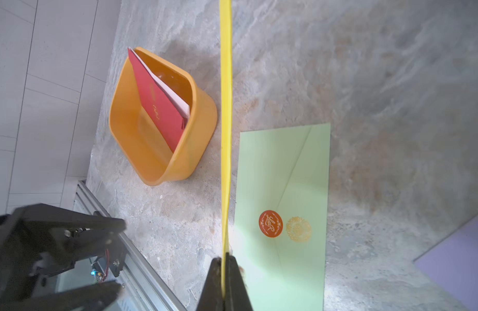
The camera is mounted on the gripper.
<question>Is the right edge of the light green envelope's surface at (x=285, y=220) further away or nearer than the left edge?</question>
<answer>nearer</answer>
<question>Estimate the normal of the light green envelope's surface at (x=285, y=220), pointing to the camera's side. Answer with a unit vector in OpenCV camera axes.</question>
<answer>[-0.50, -0.13, -0.85]</answer>
